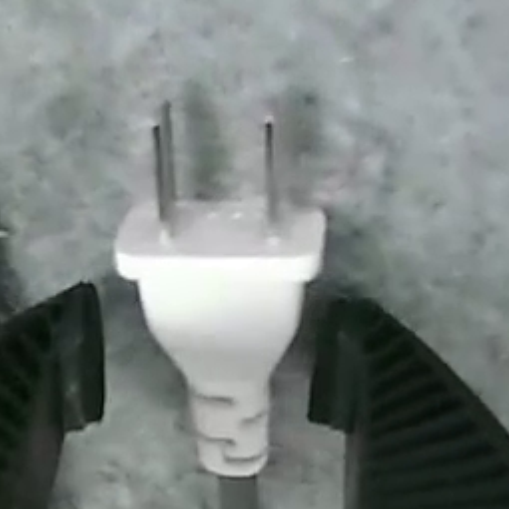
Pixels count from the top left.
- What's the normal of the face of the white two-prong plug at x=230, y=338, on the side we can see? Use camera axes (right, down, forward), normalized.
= x=-0.05, y=0.61, z=-0.79
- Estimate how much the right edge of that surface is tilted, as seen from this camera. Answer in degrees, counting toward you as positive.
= 5
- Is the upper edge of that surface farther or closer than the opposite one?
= Closer.
